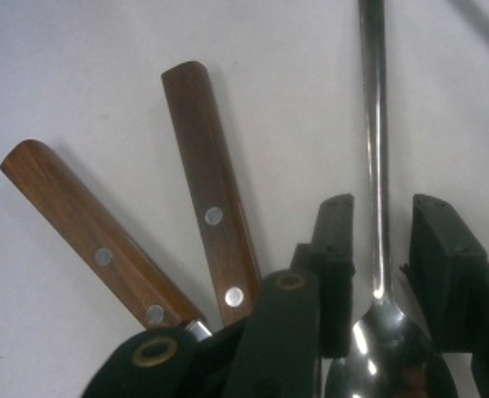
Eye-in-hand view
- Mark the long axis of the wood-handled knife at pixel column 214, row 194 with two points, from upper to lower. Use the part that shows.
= column 182, row 62 and column 245, row 318
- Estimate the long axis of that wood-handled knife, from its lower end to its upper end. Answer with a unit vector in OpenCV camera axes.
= [-0.24, -0.91, 0.35]
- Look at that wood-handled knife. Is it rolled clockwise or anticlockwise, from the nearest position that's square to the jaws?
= anticlockwise
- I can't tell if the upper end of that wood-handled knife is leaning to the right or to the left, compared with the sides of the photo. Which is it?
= to the left
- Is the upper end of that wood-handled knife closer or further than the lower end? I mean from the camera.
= further
